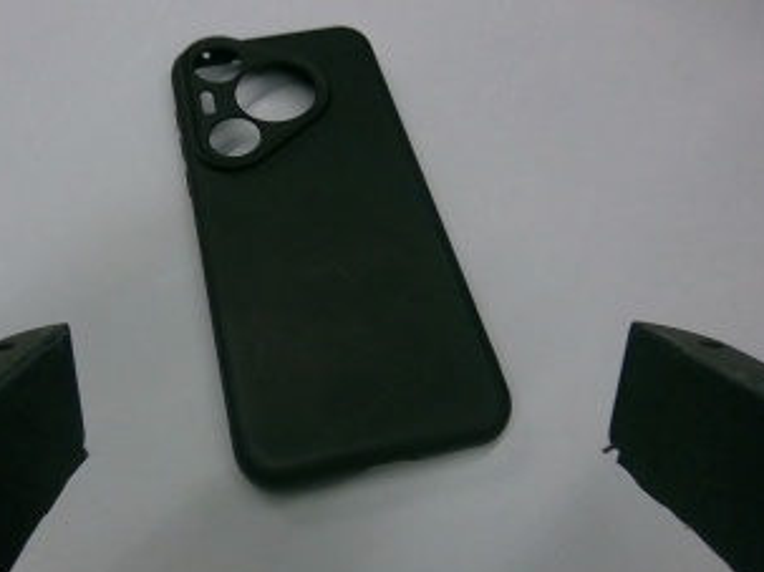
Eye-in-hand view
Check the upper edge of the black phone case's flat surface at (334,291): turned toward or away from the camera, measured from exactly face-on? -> away
